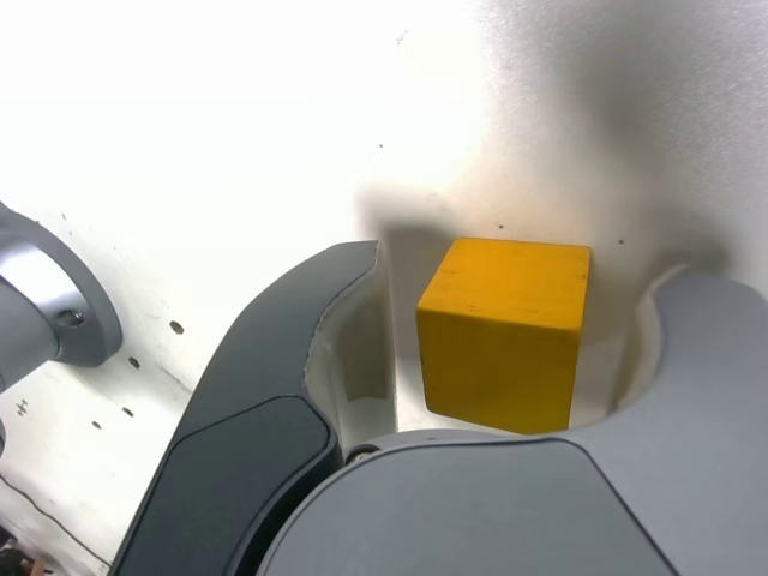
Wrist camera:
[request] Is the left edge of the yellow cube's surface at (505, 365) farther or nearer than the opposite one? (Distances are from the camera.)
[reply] farther
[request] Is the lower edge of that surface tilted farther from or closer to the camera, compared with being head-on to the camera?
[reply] farther
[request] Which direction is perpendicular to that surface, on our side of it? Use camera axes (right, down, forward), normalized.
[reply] x=-0.39, y=0.52, z=-0.76
